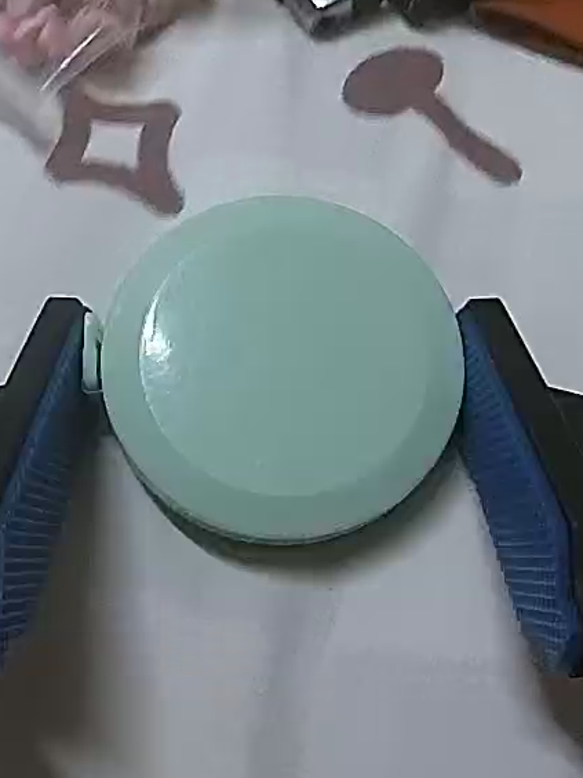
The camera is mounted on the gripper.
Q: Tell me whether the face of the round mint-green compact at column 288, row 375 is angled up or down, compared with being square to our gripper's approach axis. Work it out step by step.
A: Normal (right, down, forward): (-0.02, -0.18, -0.98)
Fingers: (-0.02, -0.56, 0.83)
Result: up
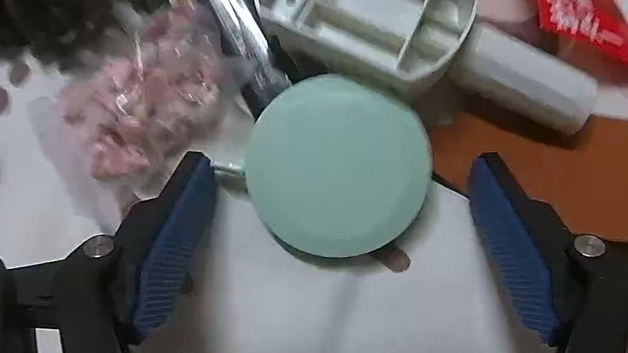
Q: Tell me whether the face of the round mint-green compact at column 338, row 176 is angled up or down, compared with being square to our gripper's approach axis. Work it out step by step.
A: Normal (right, down, forward): (-0.14, -0.01, -0.99)
Fingers: (0.06, -0.53, 0.85)
Result: up
